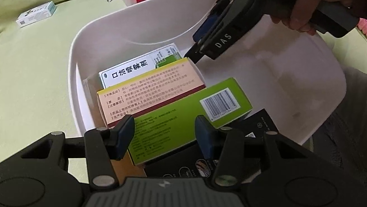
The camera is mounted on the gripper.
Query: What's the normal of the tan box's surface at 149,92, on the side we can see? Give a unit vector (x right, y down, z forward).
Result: (0.02, -0.48, -0.88)
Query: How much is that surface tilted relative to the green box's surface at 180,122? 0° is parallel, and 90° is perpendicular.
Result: 2 deg
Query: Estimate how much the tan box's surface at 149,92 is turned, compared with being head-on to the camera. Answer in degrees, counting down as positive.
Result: -32
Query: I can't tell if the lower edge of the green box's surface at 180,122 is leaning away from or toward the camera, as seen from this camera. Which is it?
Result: toward the camera
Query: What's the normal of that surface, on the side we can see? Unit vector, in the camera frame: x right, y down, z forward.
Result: (0.03, -0.45, -0.89)
